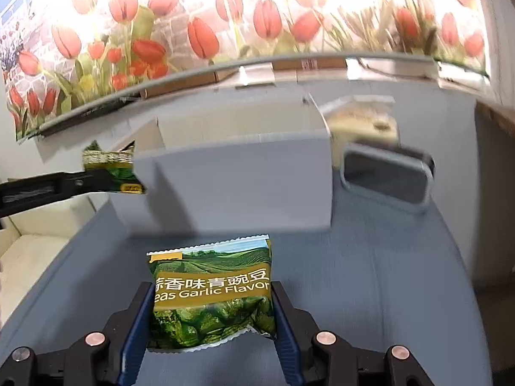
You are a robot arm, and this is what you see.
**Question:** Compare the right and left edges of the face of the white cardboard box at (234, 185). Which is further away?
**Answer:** the left edge

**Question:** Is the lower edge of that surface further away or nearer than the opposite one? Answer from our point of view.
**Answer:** further away

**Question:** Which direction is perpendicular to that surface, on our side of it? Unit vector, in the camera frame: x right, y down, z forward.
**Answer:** x=-0.07, y=0.55, z=-0.83

